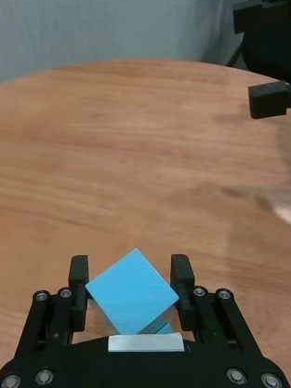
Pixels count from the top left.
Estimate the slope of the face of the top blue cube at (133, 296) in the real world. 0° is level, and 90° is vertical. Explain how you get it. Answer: Normal (right, down, forward): x=0.01, y=-0.61, z=-0.79
Up: x=-0.04, y=-0.58, z=-0.82
Result: 4 deg.
